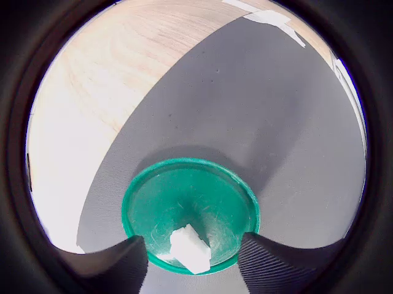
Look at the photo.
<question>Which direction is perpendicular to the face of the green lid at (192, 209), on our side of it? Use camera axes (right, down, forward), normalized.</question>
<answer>x=-0.05, y=-0.02, z=-1.00</answer>
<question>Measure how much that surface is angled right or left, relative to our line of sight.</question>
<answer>5 deg left.</answer>
